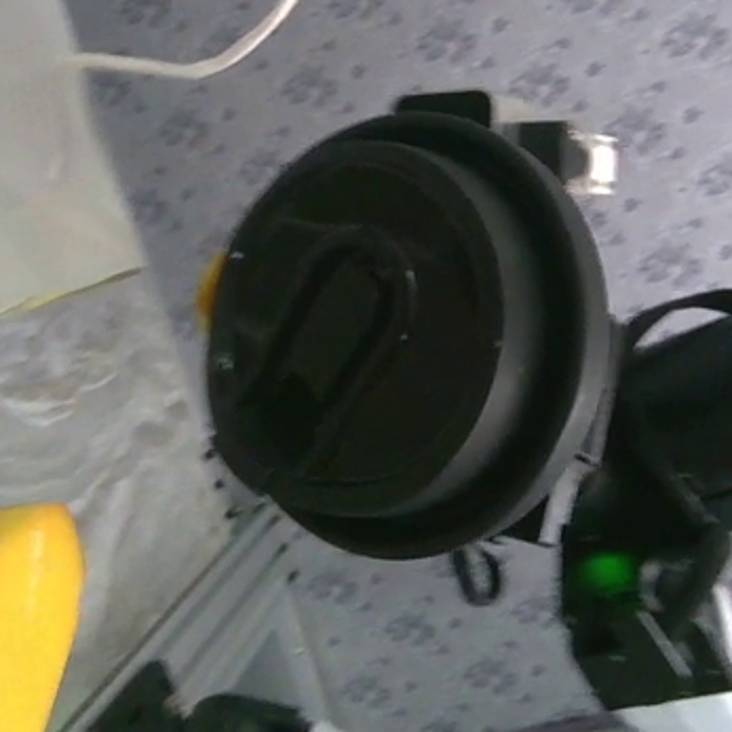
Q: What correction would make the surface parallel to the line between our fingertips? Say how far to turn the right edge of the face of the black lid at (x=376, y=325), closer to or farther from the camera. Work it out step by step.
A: Normal (right, down, forward): (-0.61, -0.05, -0.79)
Line between the fingertips: (0.99, 0.01, -0.10)
Result: turn it 32 deg farther from the camera
